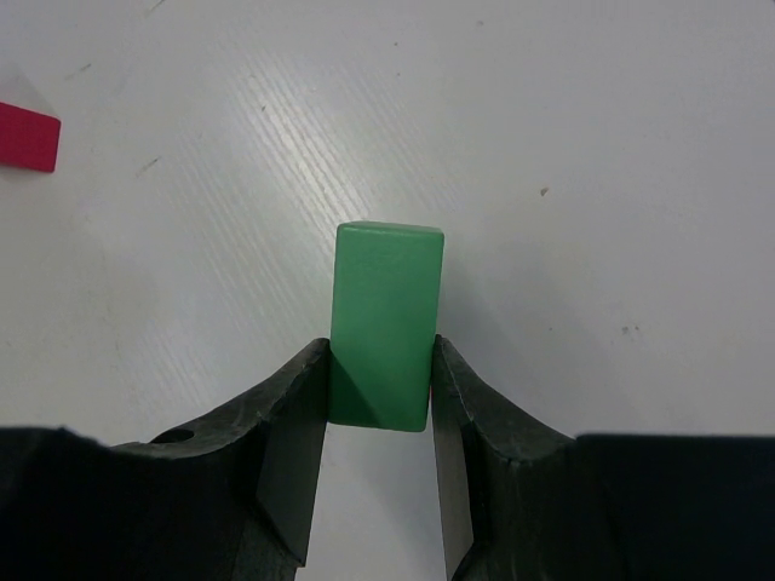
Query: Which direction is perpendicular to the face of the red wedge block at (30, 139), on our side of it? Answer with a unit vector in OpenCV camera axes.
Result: x=0.70, y=0.14, z=-0.70
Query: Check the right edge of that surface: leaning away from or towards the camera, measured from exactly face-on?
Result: Away
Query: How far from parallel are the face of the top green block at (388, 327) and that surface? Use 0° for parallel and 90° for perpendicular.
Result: 48 degrees
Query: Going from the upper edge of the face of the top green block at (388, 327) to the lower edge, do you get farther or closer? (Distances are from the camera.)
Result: Farther
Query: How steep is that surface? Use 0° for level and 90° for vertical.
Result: 4 degrees
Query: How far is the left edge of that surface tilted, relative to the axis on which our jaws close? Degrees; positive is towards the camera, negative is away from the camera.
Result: -1
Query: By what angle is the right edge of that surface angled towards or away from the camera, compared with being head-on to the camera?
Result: 3 degrees towards
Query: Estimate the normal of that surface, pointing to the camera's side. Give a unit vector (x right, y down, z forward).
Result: x=-0.05, y=0.08, z=-1.00
